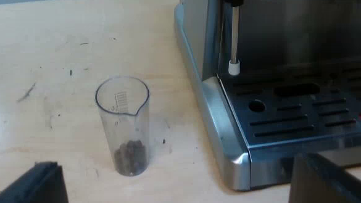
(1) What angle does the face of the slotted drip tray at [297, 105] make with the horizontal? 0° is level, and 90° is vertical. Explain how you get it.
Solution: Normal (right, down, forward): x=0.03, y=-0.69, z=-0.72
Up: x=0.02, y=-0.69, z=-0.73
Result: 0°
